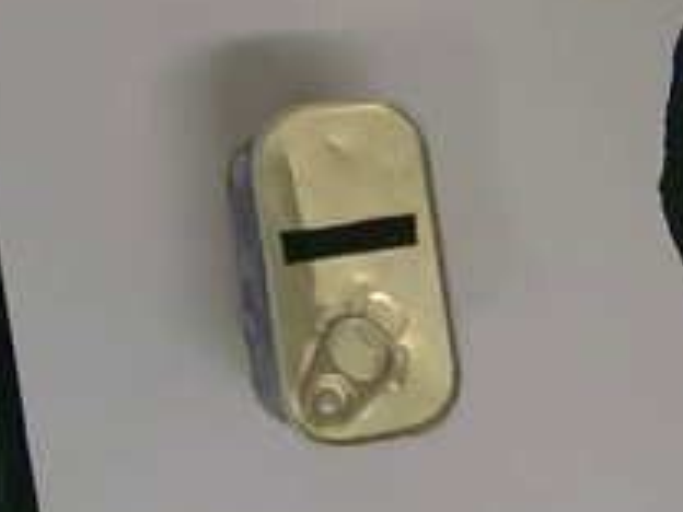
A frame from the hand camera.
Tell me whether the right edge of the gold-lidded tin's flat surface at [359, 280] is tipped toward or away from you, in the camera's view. Away.
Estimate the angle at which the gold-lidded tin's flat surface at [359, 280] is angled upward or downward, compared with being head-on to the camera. Up by 2 deg.
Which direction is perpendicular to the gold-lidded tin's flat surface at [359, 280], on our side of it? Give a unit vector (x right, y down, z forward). (0.29, -0.05, -0.96)
